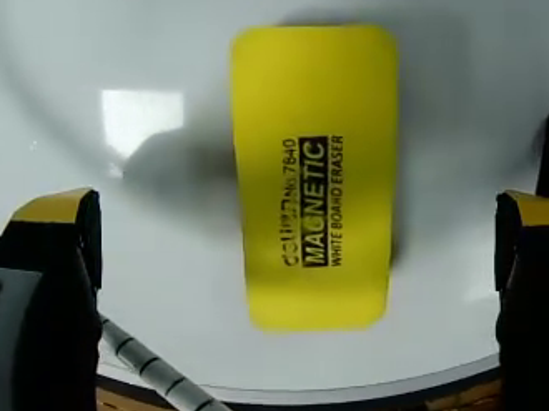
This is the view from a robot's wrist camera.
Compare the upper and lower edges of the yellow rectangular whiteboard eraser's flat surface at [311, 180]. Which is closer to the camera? upper
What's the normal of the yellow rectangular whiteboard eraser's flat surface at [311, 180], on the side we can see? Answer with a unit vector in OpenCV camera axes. [-0.06, 0.41, -0.91]
